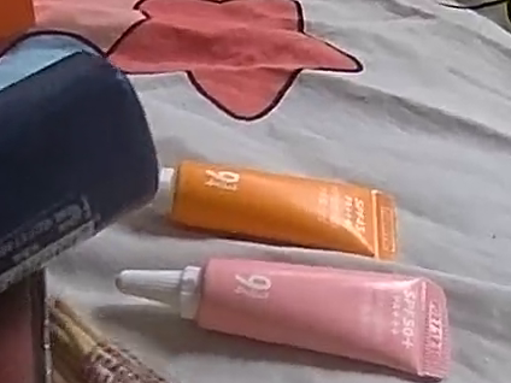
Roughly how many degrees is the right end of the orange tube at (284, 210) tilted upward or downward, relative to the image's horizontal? 7 degrees down.
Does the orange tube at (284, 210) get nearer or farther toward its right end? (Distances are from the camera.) Farther.
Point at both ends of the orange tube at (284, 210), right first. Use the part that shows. (401, 226) and (167, 197)
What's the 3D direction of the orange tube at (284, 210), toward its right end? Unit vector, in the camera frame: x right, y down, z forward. [0.98, 0.12, 0.14]
